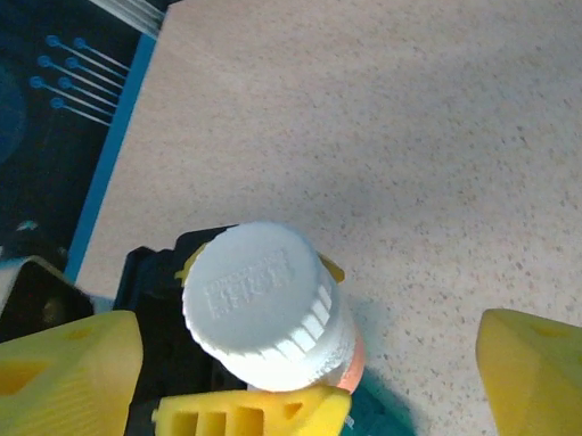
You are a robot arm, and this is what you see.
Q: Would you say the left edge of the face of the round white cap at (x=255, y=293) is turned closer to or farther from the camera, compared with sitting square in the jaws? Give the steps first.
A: Normal (right, down, forward): (-0.25, -0.48, -0.84)
Line between the fingertips: (1.00, -0.01, -0.03)
Result: Farther from the camera.
